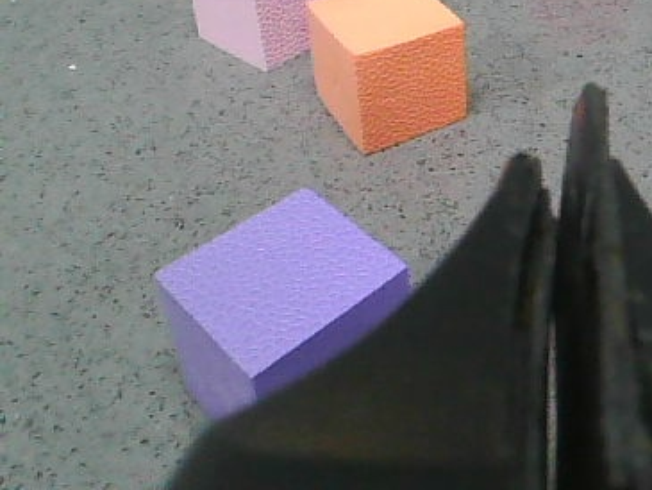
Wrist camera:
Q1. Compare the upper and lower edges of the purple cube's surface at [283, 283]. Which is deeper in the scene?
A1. the upper edge

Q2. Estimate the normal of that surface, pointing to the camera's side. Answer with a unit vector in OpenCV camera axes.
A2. (-0.13, -0.71, -0.69)

